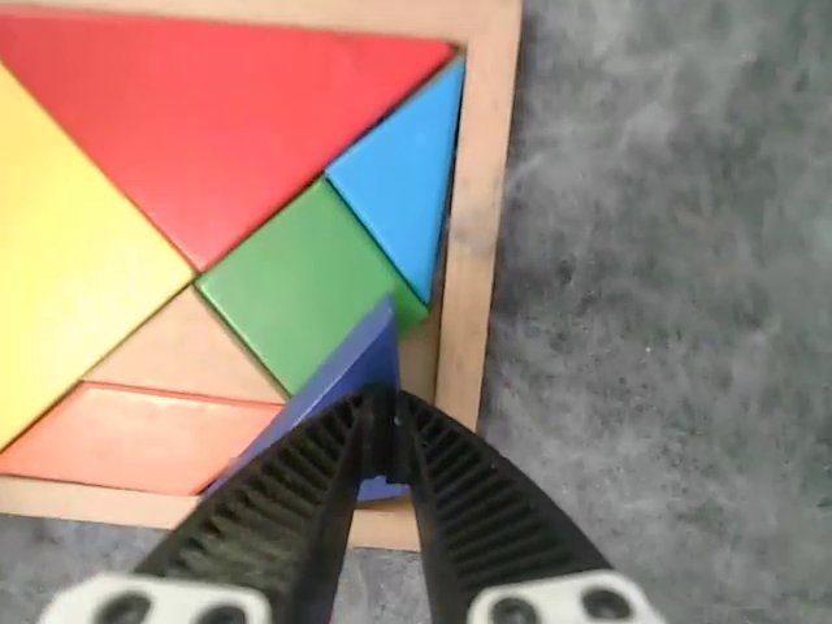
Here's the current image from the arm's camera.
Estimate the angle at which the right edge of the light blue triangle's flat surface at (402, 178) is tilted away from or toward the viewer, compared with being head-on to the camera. Toward by 2°
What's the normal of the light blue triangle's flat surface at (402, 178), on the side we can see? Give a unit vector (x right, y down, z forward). [-0.02, 0.23, -0.97]
